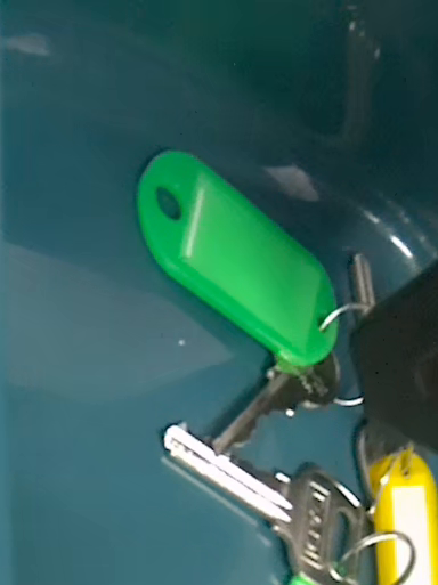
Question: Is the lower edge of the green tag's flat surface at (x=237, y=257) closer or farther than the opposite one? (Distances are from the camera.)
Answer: Closer

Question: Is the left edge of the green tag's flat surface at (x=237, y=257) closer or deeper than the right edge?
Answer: Closer

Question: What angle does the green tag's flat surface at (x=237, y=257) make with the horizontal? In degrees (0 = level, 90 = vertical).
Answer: 4 degrees

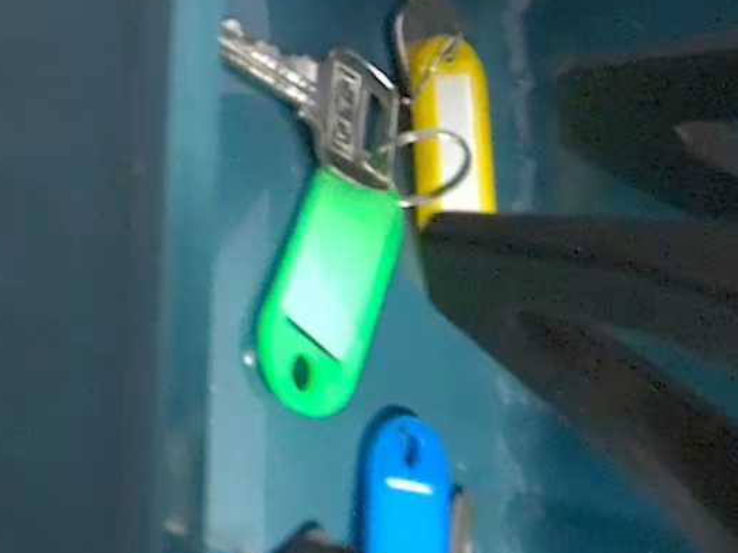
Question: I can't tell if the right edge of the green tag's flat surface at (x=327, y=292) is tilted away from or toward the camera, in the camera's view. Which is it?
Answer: Away

